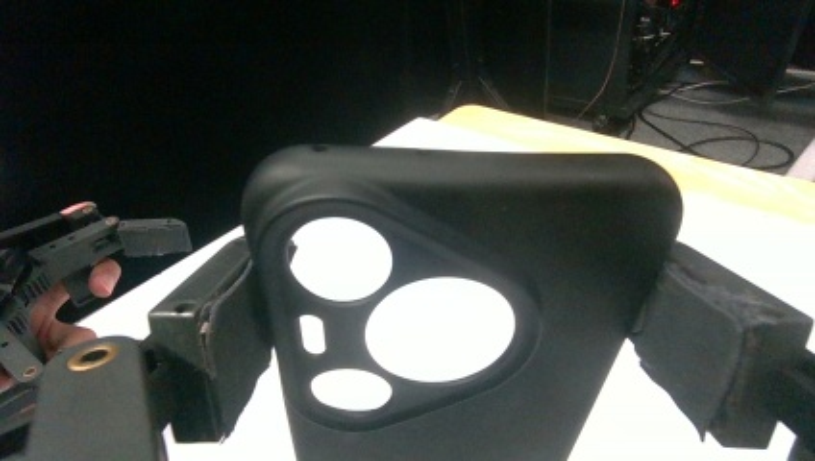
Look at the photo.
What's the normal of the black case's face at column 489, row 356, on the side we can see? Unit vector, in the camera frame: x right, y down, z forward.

(0.02, 0.44, -0.90)

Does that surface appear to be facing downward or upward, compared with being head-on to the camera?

downward

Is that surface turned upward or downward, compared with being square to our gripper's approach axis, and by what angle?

8 degrees downward

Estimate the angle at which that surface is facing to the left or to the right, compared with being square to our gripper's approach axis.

1 degree to the right

